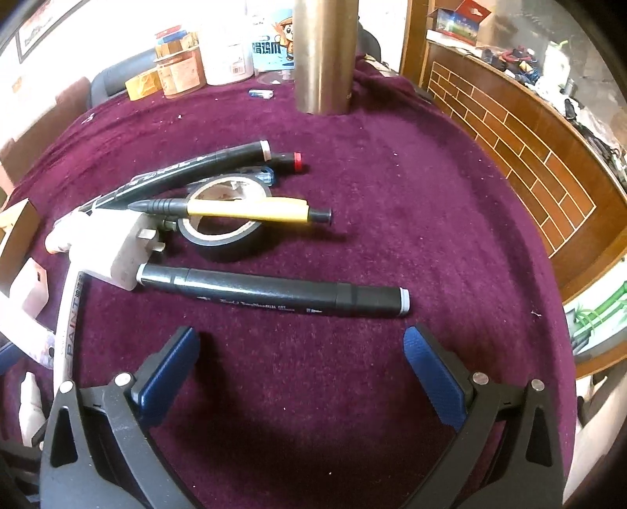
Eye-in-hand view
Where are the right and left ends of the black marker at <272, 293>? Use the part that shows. <409, 305> and <137, 272>
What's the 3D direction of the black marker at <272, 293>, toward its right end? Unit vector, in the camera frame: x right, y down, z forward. x=1.00, y=0.10, z=-0.01
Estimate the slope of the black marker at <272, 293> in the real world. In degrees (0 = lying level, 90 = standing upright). 1°.
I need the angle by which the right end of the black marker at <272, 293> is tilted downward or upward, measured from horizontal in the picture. 7° downward.
